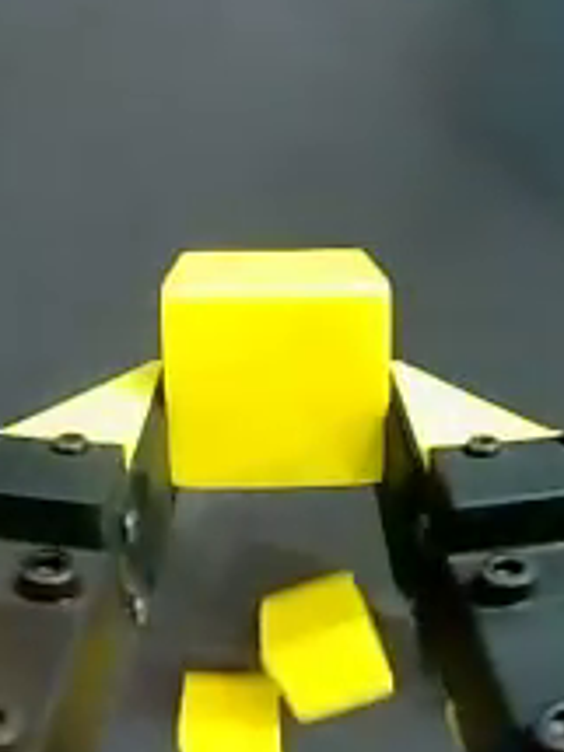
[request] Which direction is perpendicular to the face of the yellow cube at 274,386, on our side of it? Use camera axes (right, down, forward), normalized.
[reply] x=-0.01, y=0.35, z=-0.94
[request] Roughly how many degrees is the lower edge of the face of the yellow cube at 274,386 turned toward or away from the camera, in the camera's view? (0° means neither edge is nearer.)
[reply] away by 21 degrees
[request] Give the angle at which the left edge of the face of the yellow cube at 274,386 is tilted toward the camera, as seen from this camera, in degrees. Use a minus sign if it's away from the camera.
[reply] -1
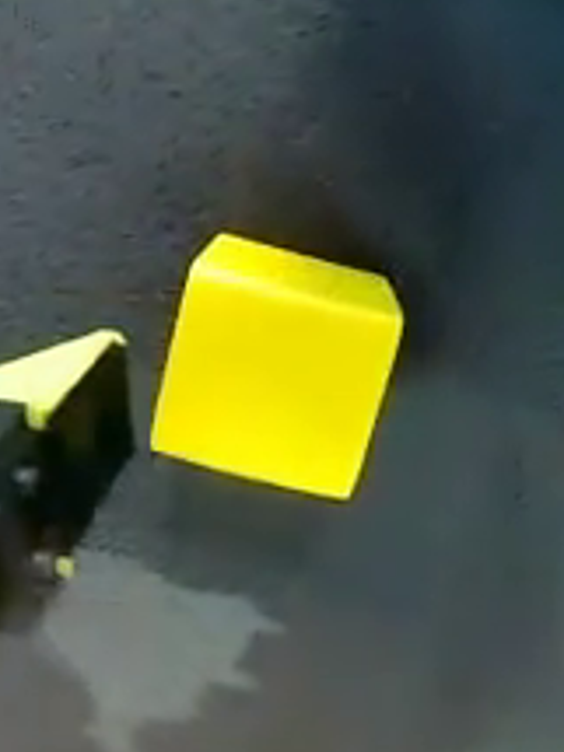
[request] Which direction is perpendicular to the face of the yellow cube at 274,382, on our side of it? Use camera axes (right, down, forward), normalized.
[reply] x=-0.02, y=0.31, z=-0.95
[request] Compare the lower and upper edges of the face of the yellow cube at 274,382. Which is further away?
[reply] lower
